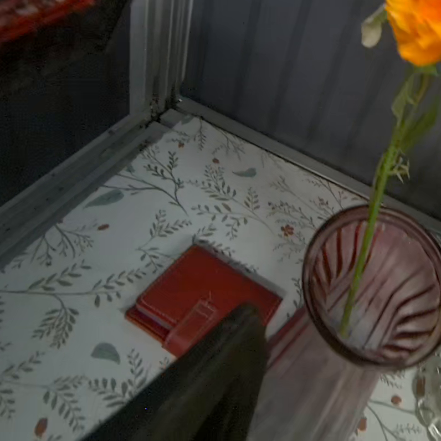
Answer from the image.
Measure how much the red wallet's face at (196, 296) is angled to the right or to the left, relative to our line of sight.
5 degrees right
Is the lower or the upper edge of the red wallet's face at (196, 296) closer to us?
Lower
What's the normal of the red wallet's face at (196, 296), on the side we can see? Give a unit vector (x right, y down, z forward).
[0.12, -0.59, -0.80]
